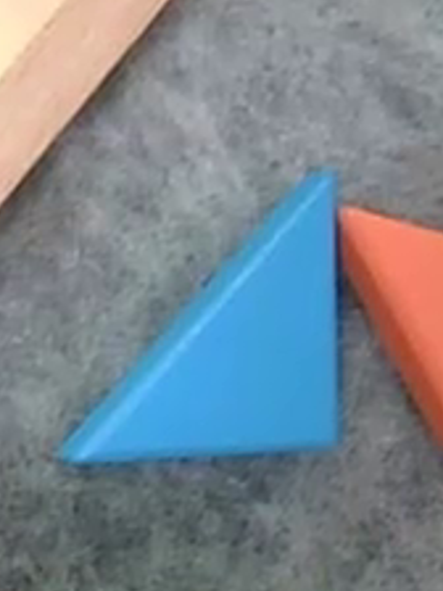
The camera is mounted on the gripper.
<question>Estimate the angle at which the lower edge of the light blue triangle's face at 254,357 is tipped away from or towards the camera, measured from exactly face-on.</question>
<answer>4 degrees towards.</answer>
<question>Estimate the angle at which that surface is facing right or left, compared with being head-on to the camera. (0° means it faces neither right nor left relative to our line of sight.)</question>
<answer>20 degrees right.</answer>
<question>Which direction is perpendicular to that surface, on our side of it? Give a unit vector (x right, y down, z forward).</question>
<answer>[0.32, -0.11, -0.94]</answer>
